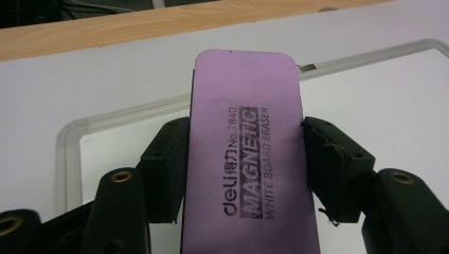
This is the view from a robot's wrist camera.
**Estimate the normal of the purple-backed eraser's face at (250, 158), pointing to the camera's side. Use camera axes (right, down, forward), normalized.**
[0.04, -0.40, -0.92]

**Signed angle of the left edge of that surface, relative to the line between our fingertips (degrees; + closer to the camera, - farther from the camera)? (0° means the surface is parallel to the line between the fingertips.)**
2

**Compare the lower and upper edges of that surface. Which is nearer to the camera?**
The lower edge.

